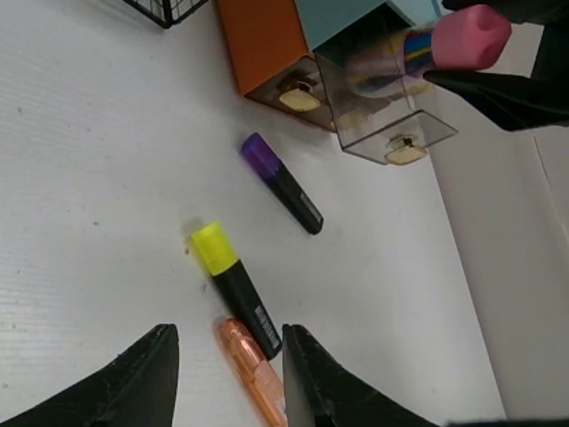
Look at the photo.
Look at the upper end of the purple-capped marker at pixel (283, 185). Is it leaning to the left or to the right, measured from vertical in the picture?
left
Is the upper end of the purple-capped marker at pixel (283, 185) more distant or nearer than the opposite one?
nearer
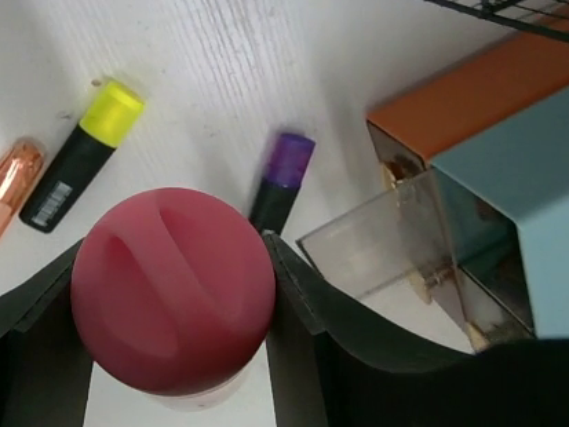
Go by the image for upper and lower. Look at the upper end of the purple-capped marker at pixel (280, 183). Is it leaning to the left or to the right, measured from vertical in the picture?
right
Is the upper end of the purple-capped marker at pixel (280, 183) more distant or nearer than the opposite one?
nearer
